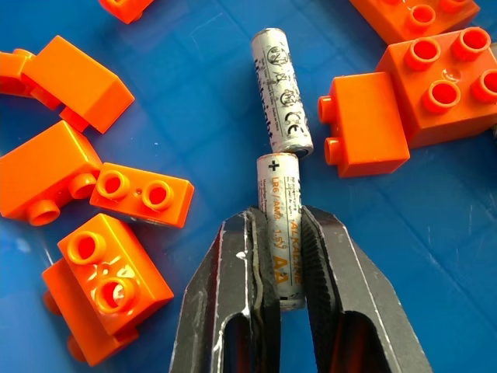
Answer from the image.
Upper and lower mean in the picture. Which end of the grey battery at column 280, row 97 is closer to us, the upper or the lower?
Lower
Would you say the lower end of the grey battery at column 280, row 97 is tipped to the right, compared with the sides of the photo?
Yes
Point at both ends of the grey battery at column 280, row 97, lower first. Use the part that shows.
column 294, row 159 and column 264, row 29
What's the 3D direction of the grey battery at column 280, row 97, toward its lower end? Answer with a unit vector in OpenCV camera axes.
(0.17, 0.95, -0.26)
